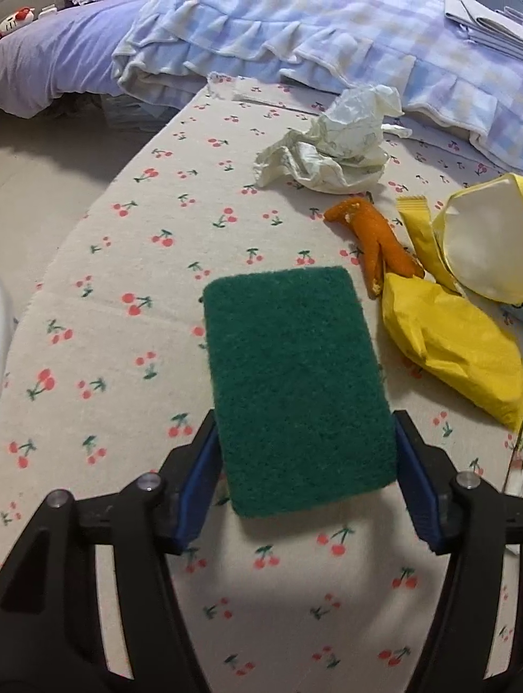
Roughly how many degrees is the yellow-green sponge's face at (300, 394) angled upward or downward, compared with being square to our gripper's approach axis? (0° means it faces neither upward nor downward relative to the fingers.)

upward by 36 degrees

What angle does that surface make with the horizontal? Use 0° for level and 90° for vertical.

6 degrees

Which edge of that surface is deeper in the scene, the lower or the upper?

the upper edge

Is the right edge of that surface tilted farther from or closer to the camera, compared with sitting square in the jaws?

farther from the camera

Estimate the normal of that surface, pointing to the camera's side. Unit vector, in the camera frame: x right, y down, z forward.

x=0.03, y=-0.32, z=-0.95

